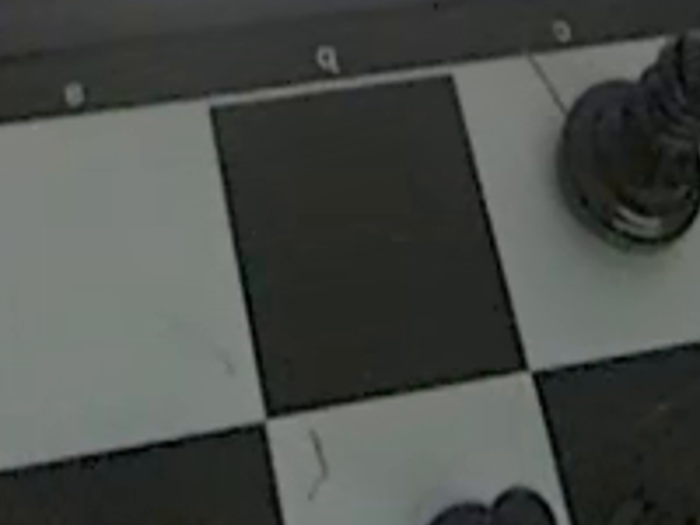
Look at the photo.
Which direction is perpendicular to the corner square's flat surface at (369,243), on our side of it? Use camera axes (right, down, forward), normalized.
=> [0.27, -0.36, -0.89]
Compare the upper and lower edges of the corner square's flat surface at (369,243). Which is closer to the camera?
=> the lower edge
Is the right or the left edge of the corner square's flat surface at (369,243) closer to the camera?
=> the left edge
